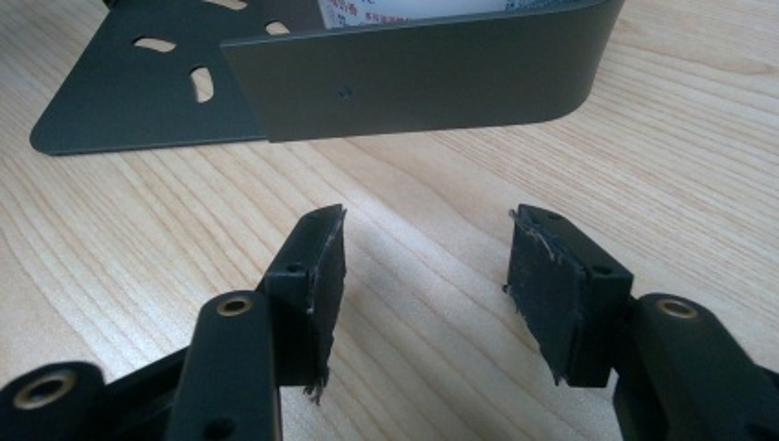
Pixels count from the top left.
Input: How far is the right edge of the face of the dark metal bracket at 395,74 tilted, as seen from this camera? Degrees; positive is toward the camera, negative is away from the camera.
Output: -3
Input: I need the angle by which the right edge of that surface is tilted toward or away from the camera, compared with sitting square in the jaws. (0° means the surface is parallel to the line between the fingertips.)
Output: 2 degrees away
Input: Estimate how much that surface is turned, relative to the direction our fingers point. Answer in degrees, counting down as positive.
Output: 42
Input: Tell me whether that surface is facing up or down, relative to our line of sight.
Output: Down
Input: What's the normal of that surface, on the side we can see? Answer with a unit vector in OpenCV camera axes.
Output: (0.03, 0.86, -0.51)
